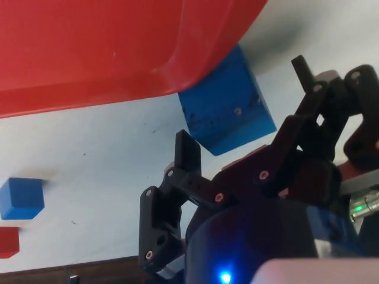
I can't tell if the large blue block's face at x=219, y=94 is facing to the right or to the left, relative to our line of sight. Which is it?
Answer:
left
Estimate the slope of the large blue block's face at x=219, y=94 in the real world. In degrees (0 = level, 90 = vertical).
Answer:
86 degrees
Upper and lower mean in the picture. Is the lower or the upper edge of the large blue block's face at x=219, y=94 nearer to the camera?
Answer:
lower
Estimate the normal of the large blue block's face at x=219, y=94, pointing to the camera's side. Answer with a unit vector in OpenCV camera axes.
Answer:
(-0.40, -0.24, -0.88)
